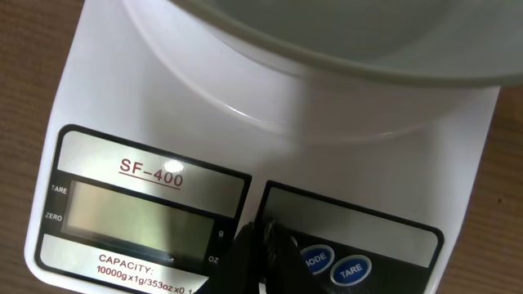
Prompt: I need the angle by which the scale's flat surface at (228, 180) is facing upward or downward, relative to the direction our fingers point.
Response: 19 deg up

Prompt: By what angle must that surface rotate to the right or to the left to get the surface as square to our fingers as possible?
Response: turn it 1 deg left

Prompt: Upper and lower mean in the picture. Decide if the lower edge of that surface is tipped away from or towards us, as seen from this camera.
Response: away

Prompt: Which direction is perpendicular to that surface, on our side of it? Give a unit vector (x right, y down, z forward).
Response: x=0.01, y=0.12, z=-0.99

